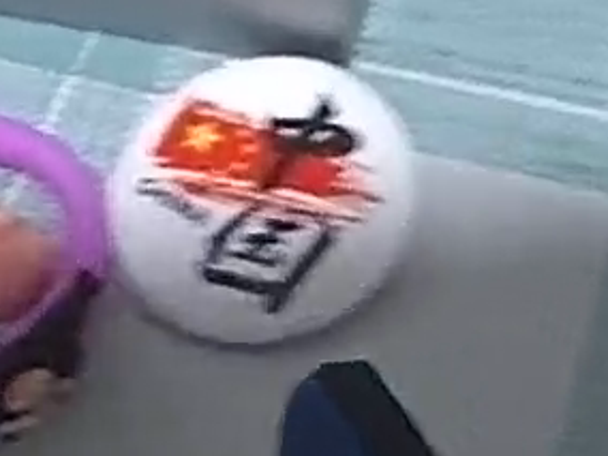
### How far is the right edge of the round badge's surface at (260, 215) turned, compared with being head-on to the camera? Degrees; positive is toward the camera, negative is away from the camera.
10

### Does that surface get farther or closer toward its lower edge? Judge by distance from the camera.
closer

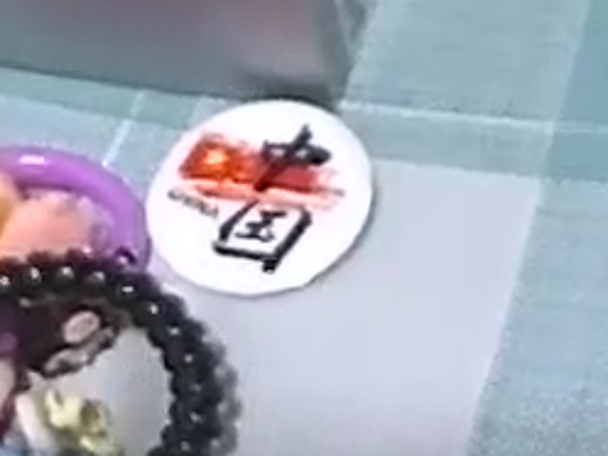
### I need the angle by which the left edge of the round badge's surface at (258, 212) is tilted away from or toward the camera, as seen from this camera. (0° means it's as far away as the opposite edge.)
away by 19 deg

